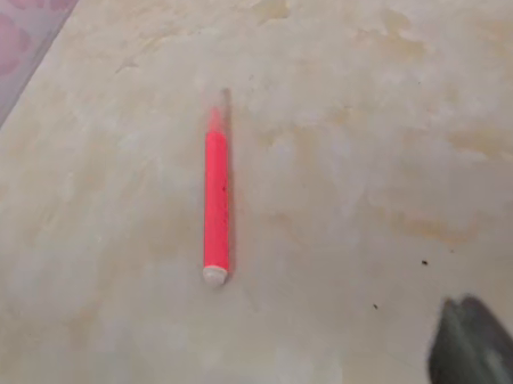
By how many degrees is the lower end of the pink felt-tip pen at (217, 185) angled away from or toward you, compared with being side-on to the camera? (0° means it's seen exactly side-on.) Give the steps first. Ends: lower (217, 285); upper (217, 91)
Axis, upper to lower (right, down, forward): x=0.03, y=0.82, z=-0.57
Result: toward by 35°
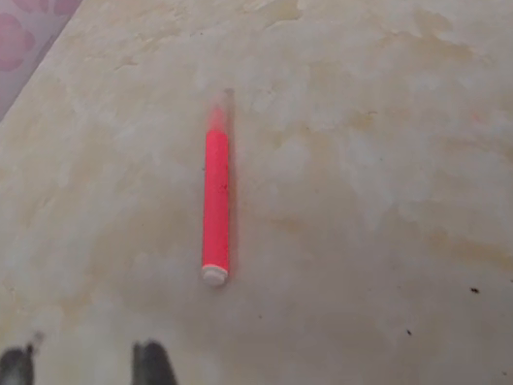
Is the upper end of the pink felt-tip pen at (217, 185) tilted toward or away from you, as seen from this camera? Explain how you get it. Ends: upper (218, 91); lower (215, 286)
Axis, lower to upper (right, down, forward): x=0.00, y=-0.80, z=0.60
Result: away
